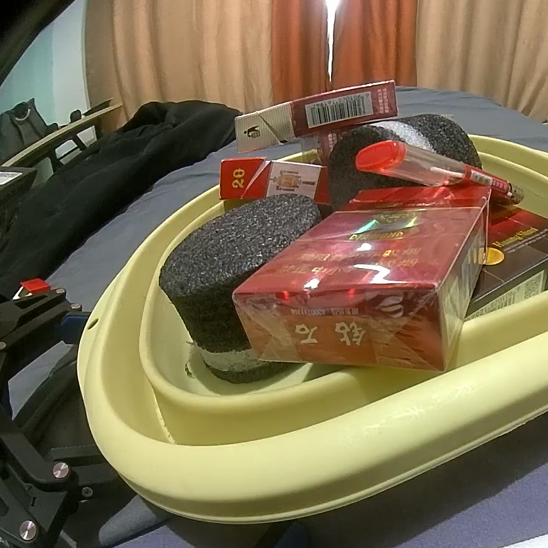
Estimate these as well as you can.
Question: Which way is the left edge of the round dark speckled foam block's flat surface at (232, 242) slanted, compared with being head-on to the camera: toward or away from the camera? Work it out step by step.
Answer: Normal (right, down, forward): x=-0.31, y=-0.79, z=-0.53
Result: away

